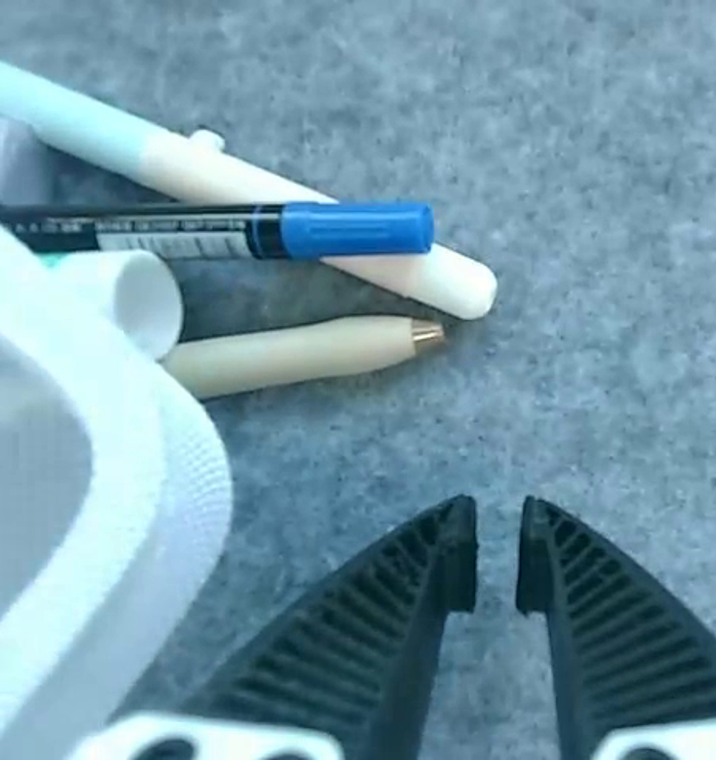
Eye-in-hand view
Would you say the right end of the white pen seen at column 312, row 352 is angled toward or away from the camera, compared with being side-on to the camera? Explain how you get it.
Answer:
Ends: right column 443, row 330; left column 165, row 376
Axis, left to right (right, down, forward): x=0.96, y=-0.16, z=-0.22
Result: Toward
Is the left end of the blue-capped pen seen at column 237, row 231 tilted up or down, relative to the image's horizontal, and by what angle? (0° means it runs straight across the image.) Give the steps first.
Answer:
Ends: left column 1, row 230; right column 432, row 232
Result: 0 deg
